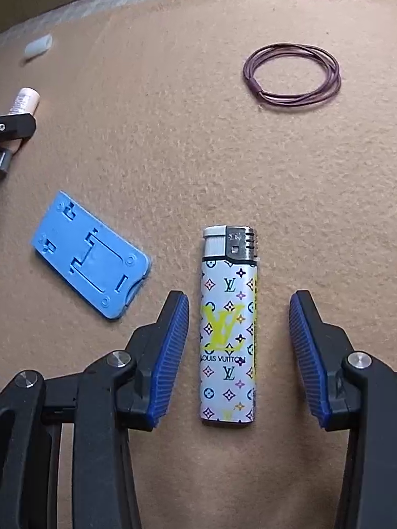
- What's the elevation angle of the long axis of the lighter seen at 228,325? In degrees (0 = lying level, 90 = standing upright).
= 3 deg
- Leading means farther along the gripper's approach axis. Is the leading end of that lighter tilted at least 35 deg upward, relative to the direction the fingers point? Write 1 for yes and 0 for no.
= 1
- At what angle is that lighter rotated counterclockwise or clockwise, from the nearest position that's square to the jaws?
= 0 deg
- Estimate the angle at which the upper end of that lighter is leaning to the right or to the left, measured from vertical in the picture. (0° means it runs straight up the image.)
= 0 deg
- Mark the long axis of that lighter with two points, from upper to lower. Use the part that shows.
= 228,225 and 229,425
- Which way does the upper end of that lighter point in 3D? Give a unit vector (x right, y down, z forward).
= (0.02, -0.99, 0.15)
